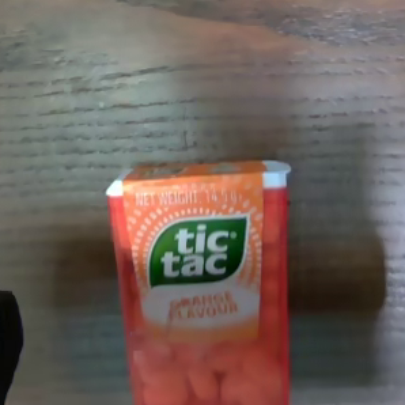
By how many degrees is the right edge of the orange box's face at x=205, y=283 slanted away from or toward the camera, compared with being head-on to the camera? 1 degree toward
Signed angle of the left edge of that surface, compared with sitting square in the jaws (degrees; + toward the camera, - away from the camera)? 4
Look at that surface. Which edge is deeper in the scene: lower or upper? Lower
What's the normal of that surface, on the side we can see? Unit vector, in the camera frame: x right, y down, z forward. (-0.02, 0.28, -0.96)
